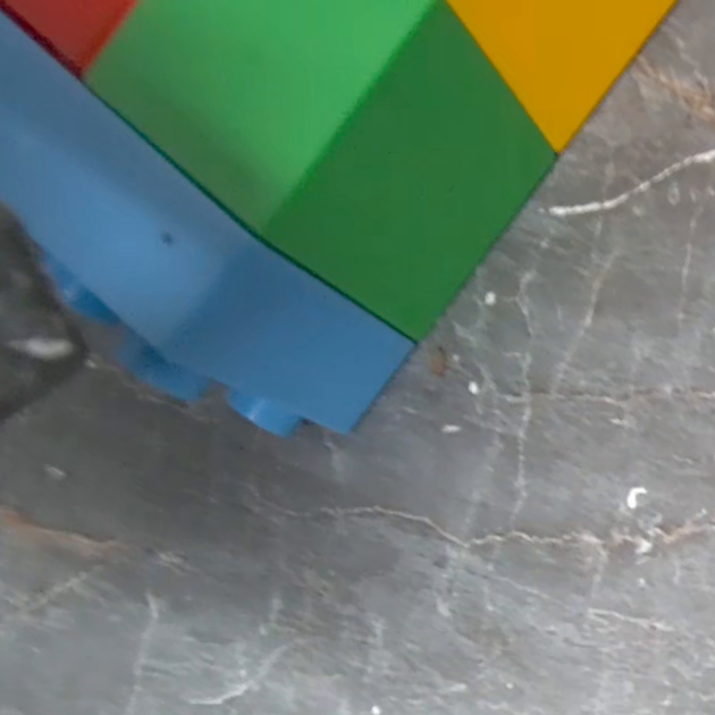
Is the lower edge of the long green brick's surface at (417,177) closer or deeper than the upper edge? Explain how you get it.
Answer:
Normal (right, down, forward): x=0.54, y=0.52, z=-0.66
Result: deeper
